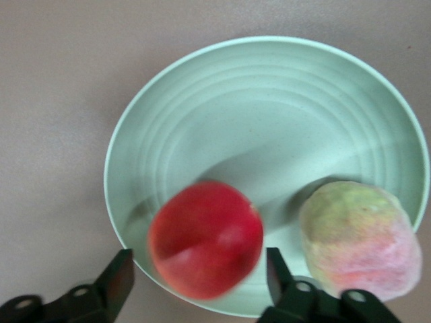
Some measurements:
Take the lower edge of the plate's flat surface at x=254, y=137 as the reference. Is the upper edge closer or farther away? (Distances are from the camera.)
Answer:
closer
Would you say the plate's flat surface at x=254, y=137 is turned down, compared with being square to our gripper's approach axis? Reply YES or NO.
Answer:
YES
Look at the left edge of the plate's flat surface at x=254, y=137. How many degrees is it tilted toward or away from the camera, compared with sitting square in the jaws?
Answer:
away by 6°
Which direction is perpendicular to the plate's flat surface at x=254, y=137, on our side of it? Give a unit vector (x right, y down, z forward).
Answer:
x=-0.10, y=0.40, z=-0.91
